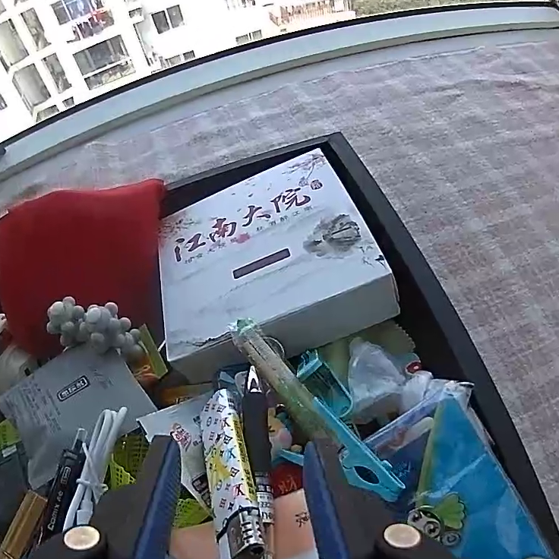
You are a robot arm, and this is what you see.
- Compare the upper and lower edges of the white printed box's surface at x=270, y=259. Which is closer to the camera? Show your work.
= Normal (right, down, forward): (-0.31, -0.60, -0.73)
Result: lower
